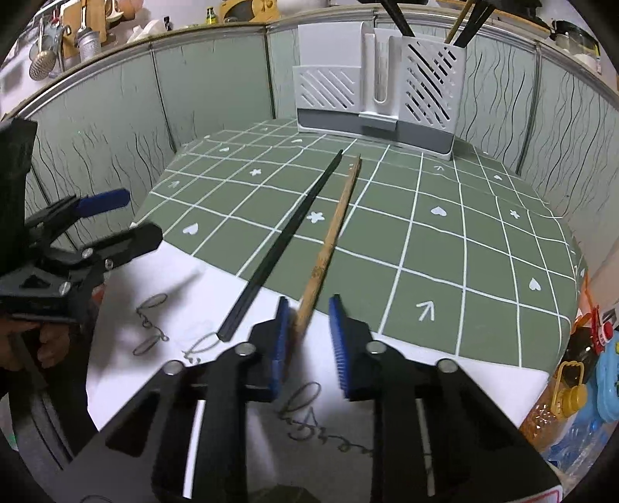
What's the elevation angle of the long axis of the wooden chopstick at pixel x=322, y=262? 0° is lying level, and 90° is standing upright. 2°
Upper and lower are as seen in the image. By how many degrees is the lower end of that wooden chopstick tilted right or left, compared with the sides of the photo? 19° left
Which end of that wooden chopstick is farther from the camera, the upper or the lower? The upper end
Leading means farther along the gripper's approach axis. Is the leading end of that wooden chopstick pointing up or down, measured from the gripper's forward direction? Up
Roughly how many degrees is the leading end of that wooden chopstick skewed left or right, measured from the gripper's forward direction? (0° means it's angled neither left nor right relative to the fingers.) 21° right
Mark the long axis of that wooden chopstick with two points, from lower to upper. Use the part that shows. x=284, y=367 and x=359, y=155
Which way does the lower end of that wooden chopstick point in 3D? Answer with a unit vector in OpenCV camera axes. x=-0.30, y=0.72, z=-0.62
